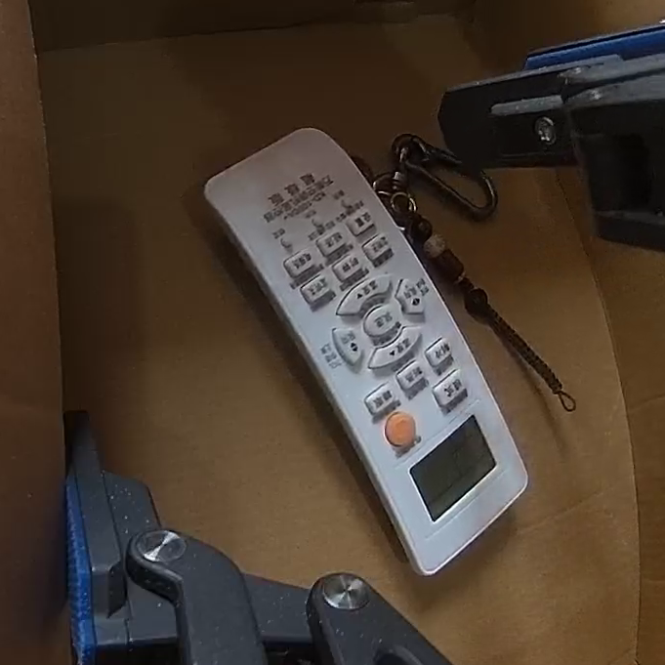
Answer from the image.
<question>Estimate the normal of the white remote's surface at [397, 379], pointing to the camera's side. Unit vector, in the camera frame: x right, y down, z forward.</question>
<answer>[0.37, -0.16, -0.92]</answer>
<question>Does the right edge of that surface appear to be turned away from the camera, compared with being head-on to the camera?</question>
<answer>yes</answer>
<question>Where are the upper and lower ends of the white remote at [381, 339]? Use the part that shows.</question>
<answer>[257, 143] and [478, 546]</answer>
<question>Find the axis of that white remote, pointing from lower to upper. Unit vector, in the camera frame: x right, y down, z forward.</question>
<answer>[-0.52, -0.85, -0.06]</answer>
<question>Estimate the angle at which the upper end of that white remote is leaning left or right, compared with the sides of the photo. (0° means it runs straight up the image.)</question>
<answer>left by 29°</answer>
